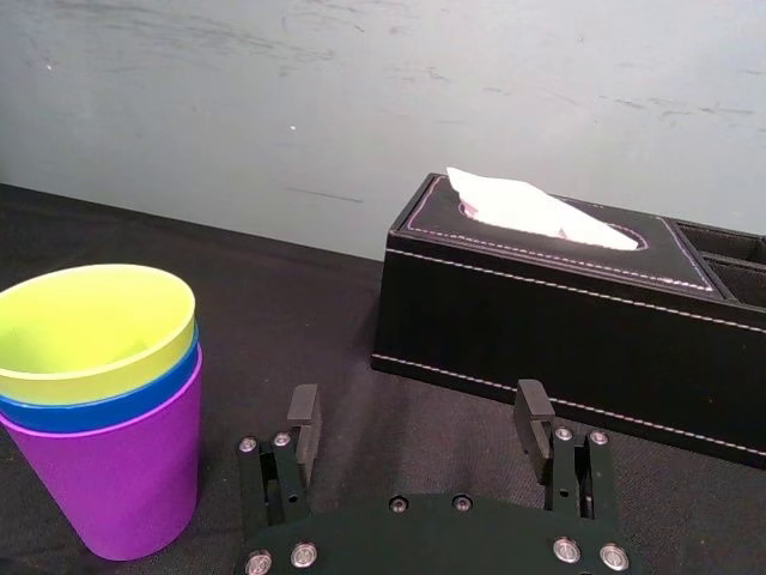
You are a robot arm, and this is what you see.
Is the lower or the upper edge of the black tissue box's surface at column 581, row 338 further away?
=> lower
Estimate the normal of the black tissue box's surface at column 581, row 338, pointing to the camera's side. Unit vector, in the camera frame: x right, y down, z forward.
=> (-0.27, 0.48, -0.83)
